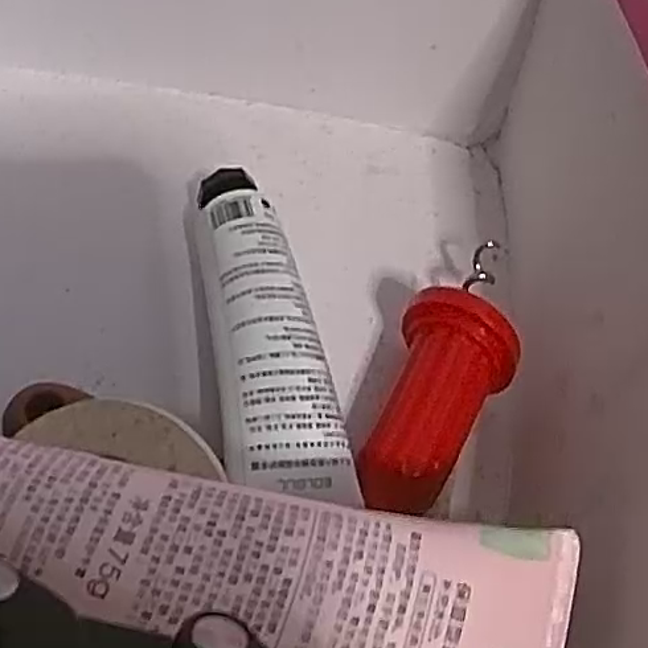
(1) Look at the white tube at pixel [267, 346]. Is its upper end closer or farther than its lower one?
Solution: farther
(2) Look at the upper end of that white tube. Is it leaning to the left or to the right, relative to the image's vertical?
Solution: left
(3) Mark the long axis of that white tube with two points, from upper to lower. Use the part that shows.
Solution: [219, 170] and [297, 525]
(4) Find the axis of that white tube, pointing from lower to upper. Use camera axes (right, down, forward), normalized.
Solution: [-0.28, -0.82, 0.51]
